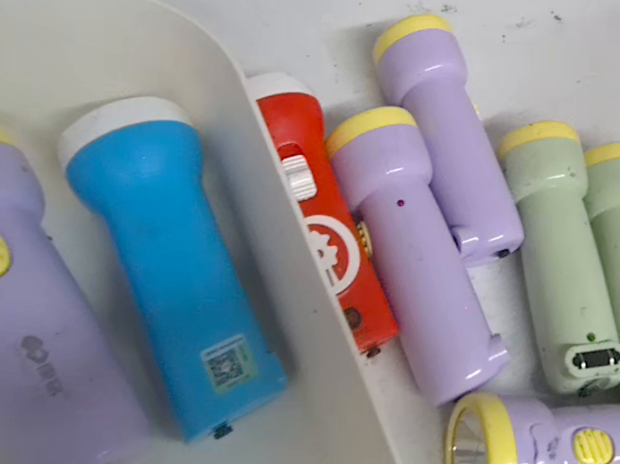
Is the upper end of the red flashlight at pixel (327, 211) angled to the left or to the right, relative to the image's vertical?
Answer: To the left.
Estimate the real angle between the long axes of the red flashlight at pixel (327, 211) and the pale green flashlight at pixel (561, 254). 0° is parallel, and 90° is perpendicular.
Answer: 22°.
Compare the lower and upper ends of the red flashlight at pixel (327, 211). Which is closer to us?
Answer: The lower end.
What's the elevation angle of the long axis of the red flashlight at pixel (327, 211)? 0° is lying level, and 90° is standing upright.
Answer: 9°.
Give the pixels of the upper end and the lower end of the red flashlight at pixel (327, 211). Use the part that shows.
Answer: (274, 69) and (379, 351)
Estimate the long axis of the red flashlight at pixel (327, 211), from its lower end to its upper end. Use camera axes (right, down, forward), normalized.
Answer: (-0.35, -0.90, 0.24)
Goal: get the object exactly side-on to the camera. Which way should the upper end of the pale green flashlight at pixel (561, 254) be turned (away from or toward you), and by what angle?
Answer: Turn it 19° toward me.
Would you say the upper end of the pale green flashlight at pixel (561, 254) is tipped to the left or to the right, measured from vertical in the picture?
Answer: To the left.
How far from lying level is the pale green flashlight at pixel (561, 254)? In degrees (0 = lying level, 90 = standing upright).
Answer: 4°.
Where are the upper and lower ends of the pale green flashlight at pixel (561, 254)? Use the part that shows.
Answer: (537, 122) and (586, 394)
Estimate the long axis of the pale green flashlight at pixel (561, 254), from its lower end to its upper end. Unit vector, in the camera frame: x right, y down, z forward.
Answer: (0.00, -0.92, 0.39)
